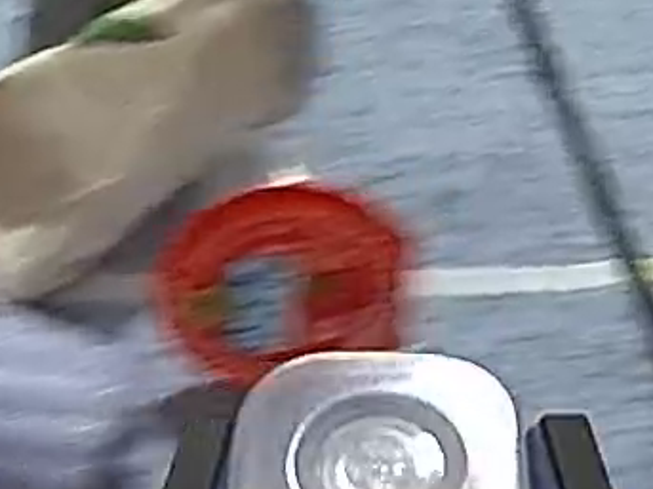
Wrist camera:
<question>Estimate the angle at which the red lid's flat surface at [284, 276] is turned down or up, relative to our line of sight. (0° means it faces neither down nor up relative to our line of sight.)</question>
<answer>37 degrees down</answer>
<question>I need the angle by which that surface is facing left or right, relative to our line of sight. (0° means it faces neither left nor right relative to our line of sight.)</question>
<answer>10 degrees right</answer>
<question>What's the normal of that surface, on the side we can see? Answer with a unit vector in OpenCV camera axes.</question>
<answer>x=0.17, y=0.57, z=-0.80</answer>
